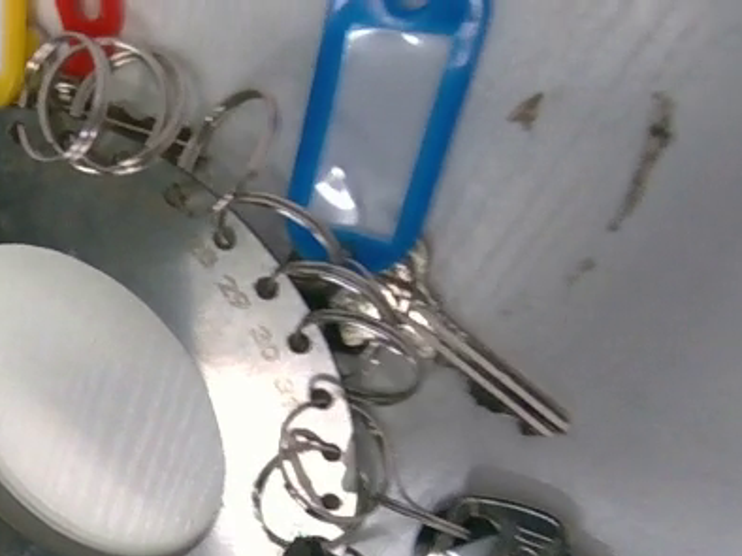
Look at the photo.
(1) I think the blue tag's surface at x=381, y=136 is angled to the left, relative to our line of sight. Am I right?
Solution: Yes
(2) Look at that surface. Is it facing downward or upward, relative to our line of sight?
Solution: Downward
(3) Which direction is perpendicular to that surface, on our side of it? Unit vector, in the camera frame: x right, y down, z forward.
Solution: [-0.33, 0.30, -0.90]
